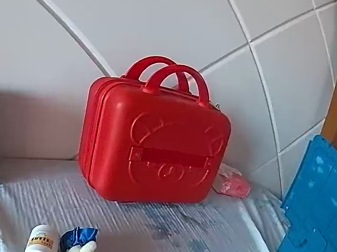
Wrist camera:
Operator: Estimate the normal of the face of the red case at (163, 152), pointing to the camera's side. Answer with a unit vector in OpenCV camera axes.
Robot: x=0.53, y=0.35, z=-0.77
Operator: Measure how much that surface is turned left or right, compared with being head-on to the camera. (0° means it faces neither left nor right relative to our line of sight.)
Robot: Right by 34 degrees.
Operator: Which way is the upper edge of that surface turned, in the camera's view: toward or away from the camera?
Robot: Toward.
